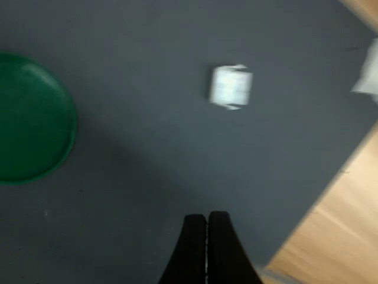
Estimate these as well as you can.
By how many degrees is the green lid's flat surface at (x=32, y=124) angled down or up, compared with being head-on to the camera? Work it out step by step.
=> Normal (right, down, forward): (0.15, 0.20, -0.97)
Result: 9° down.
